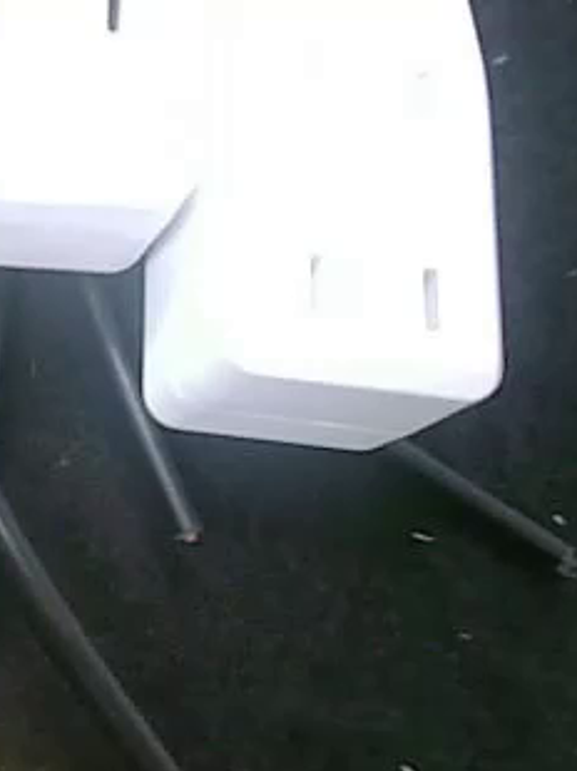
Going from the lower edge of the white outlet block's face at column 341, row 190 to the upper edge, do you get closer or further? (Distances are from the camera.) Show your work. Normal (right, down, forward): (0.39, -0.26, -0.88)
Result: further
